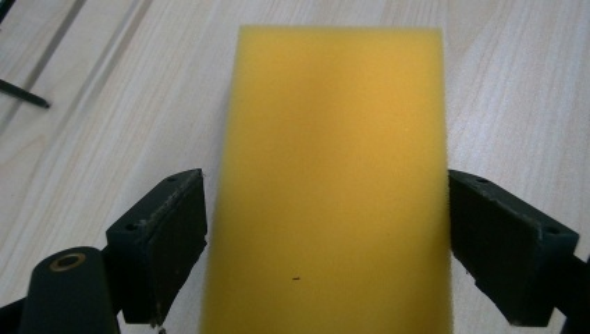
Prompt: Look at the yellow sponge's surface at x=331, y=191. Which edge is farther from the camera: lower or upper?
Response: the upper edge

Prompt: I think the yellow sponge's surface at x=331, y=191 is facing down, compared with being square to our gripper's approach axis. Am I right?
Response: no

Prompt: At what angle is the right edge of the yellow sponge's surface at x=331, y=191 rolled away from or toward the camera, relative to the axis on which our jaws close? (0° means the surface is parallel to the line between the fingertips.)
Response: toward the camera by 3°

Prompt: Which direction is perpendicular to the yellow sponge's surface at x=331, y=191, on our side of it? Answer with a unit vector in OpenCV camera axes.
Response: [-0.06, -0.23, -0.97]

